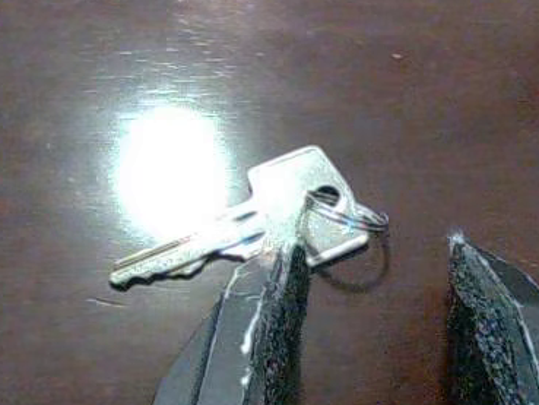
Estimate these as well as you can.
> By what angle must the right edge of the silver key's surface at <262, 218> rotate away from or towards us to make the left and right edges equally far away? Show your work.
Normal (right, down, forward): x=0.05, y=-0.50, z=-0.87
Result: turn it towards us by 3 deg
